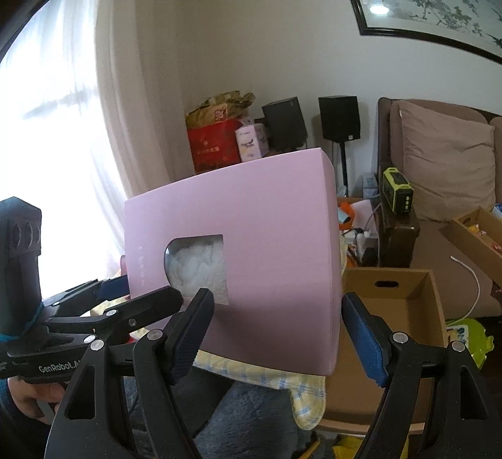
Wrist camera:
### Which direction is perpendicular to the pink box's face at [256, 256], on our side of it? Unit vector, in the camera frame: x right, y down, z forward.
(-0.48, -0.01, -0.88)

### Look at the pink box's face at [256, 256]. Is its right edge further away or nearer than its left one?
nearer

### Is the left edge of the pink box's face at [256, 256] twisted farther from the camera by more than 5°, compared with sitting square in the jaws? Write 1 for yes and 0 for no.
1

